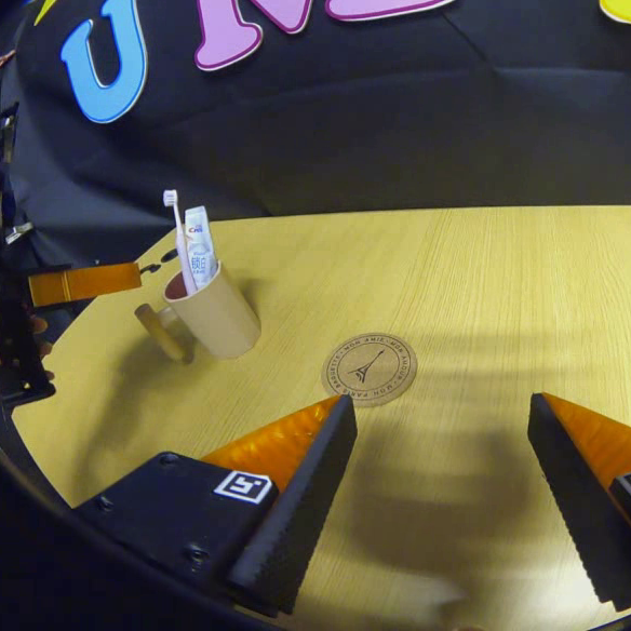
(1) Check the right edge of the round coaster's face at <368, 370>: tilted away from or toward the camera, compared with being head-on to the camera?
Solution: Toward
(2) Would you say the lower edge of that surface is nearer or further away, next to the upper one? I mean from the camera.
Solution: Nearer
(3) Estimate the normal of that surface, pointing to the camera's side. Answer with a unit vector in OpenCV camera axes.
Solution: x=-0.39, y=-0.68, z=-0.62
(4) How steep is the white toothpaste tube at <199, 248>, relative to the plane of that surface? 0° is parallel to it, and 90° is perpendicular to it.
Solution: 47°
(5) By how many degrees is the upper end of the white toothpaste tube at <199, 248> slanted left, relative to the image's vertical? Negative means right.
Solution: 7
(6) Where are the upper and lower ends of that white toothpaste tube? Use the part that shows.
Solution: <195, 207> and <206, 289>
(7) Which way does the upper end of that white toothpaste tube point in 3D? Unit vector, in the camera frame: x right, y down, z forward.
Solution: x=-0.24, y=-0.97, z=0.03
